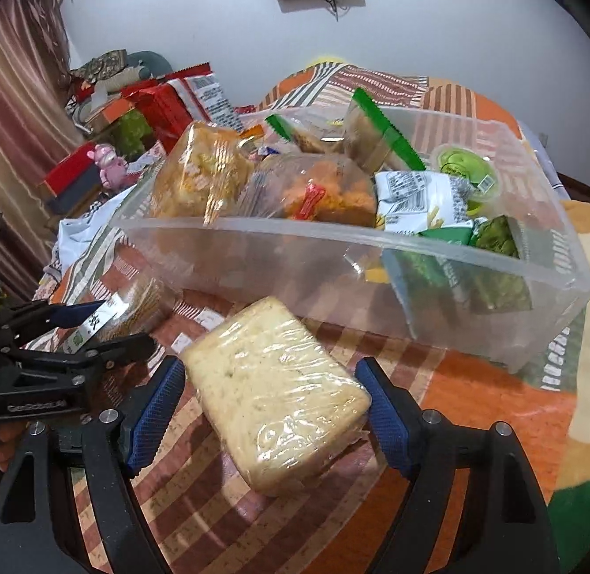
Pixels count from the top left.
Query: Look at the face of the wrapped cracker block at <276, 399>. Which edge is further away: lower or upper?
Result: upper
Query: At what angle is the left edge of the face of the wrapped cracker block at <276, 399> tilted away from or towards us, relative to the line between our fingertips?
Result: away by 14 degrees
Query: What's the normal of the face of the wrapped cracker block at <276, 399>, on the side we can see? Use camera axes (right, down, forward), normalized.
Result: (-0.16, -0.66, -0.74)
